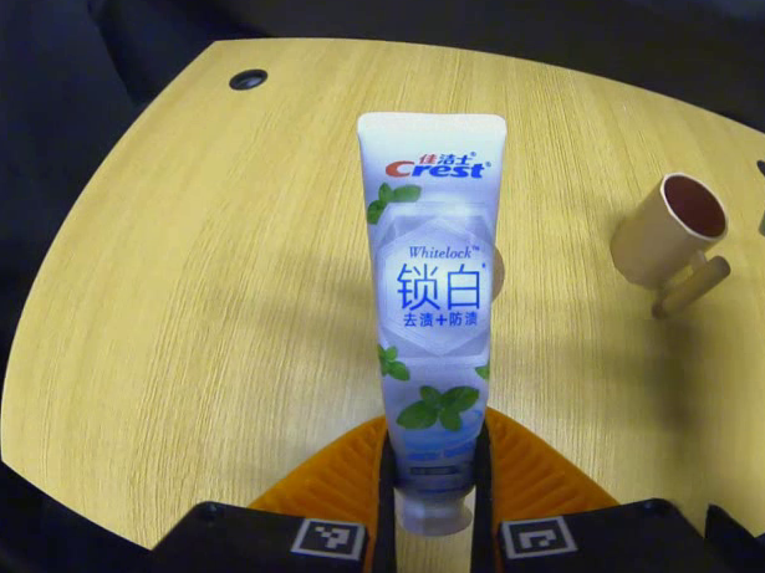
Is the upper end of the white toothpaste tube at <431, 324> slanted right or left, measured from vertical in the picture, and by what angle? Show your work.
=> Ends: upper <425, 111>; lower <441, 535>
Result: left by 2 deg
